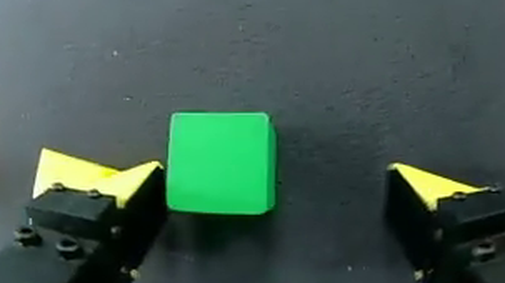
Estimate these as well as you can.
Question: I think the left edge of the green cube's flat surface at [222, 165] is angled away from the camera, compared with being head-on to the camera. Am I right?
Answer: yes

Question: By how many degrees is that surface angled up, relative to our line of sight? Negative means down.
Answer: 5

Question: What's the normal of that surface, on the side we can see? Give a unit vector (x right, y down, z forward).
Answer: x=-0.14, y=-0.15, z=-0.98

